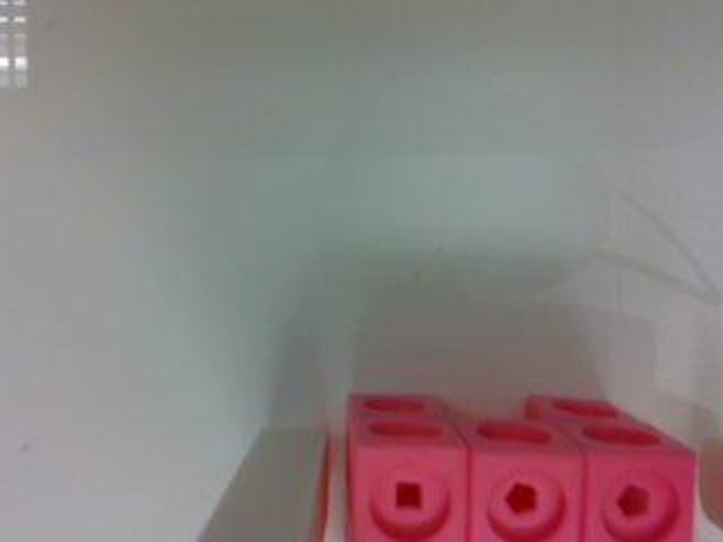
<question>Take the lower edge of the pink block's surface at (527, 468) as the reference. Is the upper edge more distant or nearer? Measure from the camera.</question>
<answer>Nearer</answer>
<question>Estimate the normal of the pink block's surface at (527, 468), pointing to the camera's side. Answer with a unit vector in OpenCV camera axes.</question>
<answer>(0.06, 0.08, -0.99)</answer>
